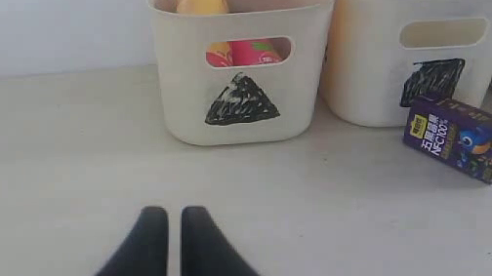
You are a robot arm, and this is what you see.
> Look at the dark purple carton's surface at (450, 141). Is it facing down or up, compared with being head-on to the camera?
down
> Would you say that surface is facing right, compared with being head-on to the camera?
nope
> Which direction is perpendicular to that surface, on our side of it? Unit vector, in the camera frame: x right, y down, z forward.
[-0.80, 0.32, -0.51]
